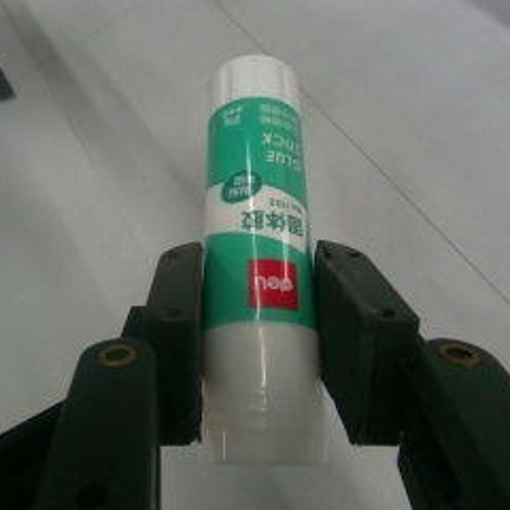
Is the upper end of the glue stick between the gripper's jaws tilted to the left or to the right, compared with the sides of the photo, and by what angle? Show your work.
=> Ends: upper <249, 55>; lower <266, 462>
Result: 2 deg to the left
